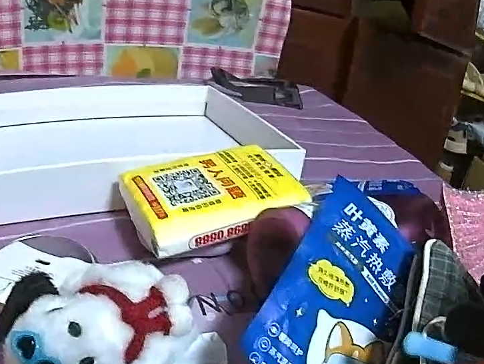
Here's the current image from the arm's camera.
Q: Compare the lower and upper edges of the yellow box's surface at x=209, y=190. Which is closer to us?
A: The lower edge
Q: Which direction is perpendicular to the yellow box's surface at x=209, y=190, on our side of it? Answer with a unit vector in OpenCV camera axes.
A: x=0.11, y=-0.82, z=-0.56
